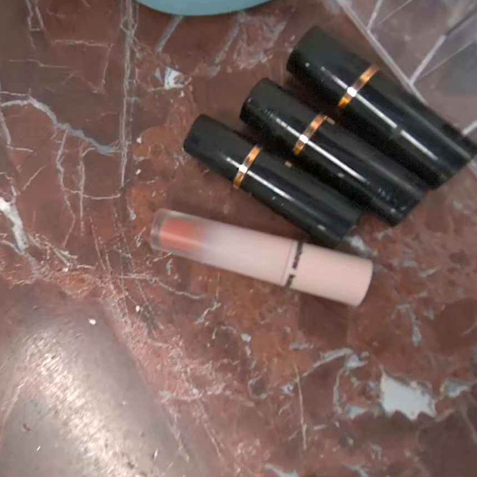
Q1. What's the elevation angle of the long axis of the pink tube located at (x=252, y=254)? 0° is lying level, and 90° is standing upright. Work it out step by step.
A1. Ends: right (x=368, y=286); left (x=152, y=227)
Axis, left to right (right, down, forward): [0.96, 0.26, -0.10]
Up: [-0.03, -0.16, -0.99]
Result: 2°

